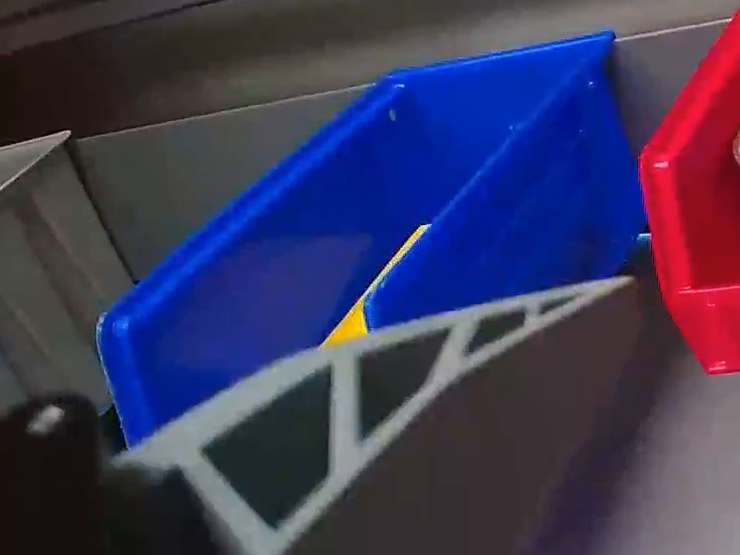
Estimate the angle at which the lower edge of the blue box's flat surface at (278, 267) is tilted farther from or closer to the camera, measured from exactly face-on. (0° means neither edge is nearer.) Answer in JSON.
{"direction": "closer", "degrees": 1}
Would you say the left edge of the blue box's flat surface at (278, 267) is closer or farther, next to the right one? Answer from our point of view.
Closer
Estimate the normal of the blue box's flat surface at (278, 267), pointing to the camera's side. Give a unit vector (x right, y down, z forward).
(0.78, -0.01, -0.62)
